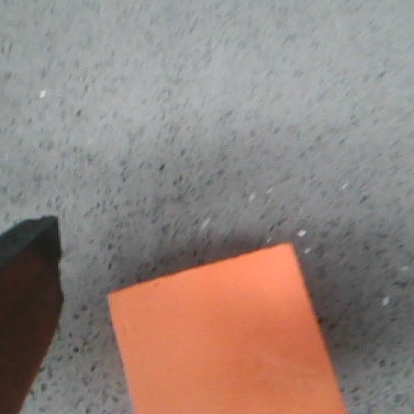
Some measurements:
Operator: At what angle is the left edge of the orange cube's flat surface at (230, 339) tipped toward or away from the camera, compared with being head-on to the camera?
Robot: 8 degrees toward the camera
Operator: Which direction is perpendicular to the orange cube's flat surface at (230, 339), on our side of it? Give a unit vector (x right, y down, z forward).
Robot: x=0.10, y=-0.34, z=-0.94
